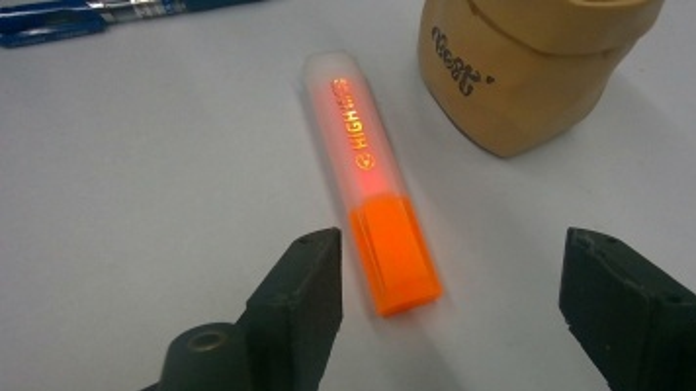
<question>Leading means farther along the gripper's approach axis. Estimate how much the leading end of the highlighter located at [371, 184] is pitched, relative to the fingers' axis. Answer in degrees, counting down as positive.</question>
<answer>-49</answer>
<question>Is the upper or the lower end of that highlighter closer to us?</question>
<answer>The lower end.</answer>
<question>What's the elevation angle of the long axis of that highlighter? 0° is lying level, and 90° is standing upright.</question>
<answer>0°.</answer>
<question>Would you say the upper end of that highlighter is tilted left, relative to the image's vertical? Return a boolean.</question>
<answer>True</answer>
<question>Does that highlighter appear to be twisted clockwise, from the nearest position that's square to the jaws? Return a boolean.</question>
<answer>False</answer>
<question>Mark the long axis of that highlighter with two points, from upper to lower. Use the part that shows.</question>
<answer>[327, 51] and [411, 308]</answer>
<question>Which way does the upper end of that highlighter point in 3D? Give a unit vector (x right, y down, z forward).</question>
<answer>x=-0.24, y=-0.84, z=0.49</answer>
